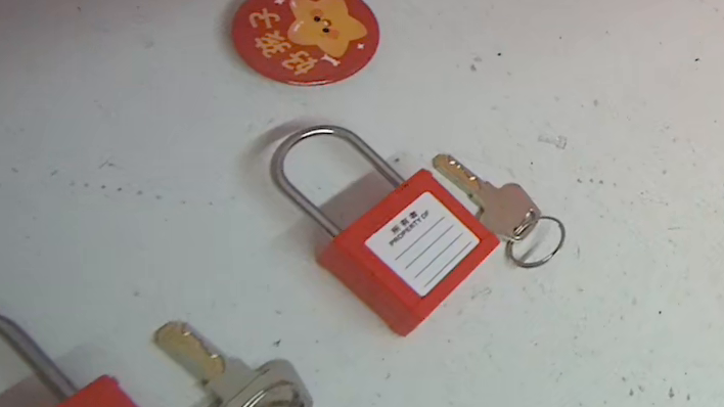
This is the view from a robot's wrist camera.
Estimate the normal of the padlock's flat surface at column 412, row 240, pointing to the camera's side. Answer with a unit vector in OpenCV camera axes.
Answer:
(0.23, -0.35, -0.91)
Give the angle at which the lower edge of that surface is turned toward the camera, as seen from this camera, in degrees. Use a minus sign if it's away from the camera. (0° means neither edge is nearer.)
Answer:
19
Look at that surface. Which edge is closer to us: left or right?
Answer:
left
